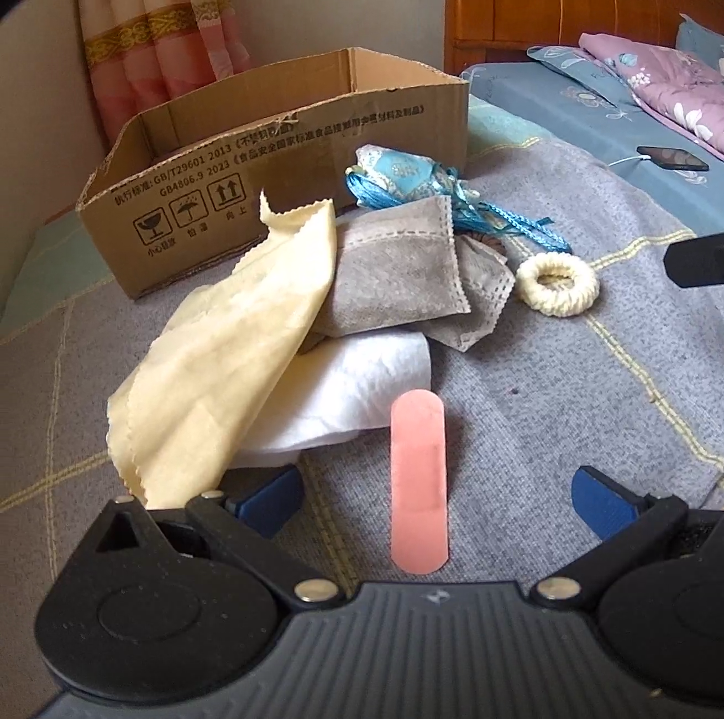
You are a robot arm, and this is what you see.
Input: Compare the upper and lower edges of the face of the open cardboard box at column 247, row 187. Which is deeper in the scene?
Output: the lower edge
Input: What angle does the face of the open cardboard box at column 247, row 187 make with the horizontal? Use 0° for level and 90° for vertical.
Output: 90°
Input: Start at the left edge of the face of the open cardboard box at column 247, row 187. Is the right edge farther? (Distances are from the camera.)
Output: yes
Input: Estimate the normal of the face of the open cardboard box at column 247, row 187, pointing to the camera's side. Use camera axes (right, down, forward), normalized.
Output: (0.40, 0.70, -0.60)
